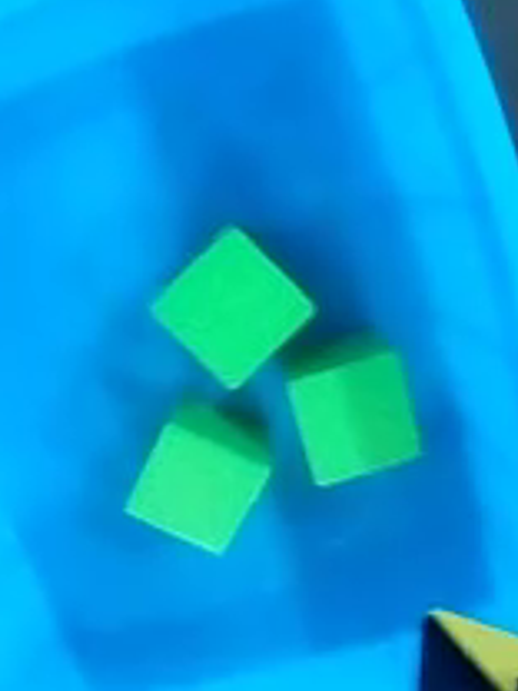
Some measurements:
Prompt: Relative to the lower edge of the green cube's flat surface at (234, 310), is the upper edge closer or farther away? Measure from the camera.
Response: closer

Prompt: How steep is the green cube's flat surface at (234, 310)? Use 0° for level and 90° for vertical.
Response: 2 deg

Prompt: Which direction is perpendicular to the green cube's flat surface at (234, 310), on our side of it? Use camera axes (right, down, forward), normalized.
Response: (0.02, 0.20, -0.98)

